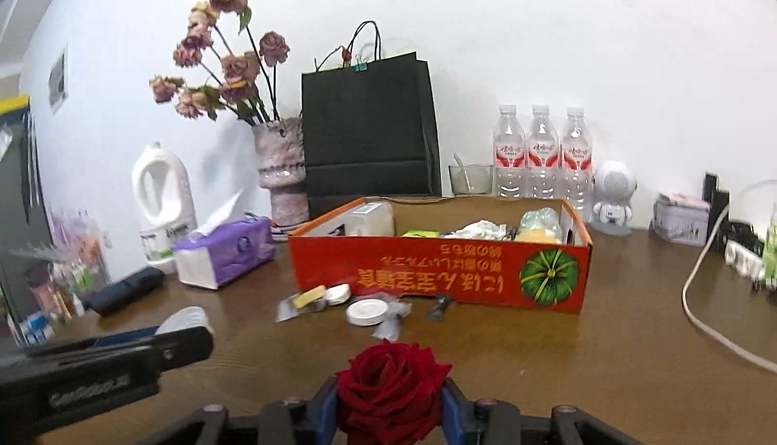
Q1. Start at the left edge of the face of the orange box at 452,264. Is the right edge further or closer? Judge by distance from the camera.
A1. Closer

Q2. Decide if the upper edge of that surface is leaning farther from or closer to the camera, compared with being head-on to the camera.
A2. Closer to the camera

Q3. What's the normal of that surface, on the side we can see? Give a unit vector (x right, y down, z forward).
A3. (-0.34, 0.30, -0.89)

